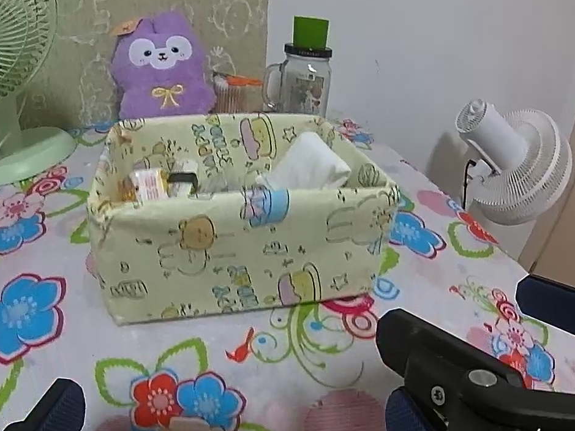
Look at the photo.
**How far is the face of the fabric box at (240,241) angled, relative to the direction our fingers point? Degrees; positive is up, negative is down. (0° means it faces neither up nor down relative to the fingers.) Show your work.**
Normal (right, down, forward): x=0.30, y=0.56, z=-0.77
Fingers: x=-0.15, y=-0.11, z=0.98
Result: -29

